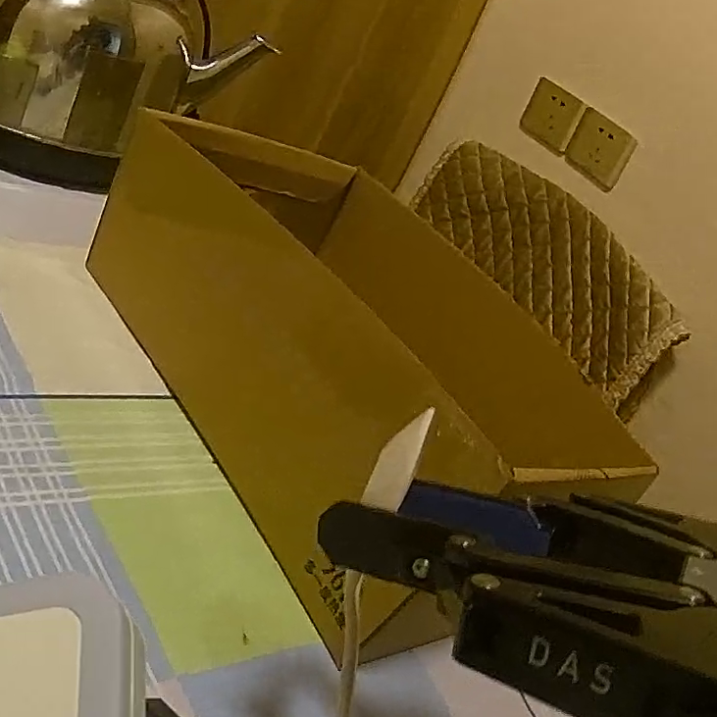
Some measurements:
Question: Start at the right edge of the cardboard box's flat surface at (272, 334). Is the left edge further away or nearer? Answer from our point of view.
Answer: Further away

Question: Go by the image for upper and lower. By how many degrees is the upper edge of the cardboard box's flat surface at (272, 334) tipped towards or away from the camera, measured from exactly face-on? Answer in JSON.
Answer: {"direction": "away", "degrees": 3}

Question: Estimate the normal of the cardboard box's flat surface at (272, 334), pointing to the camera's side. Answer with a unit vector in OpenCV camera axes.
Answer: x=-0.67, y=-0.03, z=-0.75

